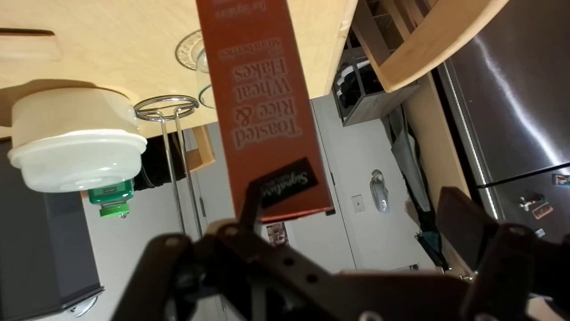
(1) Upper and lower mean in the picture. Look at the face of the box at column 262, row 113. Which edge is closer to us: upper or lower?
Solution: The lower edge.
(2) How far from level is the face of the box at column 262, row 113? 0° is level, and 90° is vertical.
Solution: 90°.
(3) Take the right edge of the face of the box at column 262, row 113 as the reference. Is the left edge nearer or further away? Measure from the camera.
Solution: Further away.
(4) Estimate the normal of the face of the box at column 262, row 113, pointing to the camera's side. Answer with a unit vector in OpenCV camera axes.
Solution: x=-0.08, y=-0.13, z=-0.99
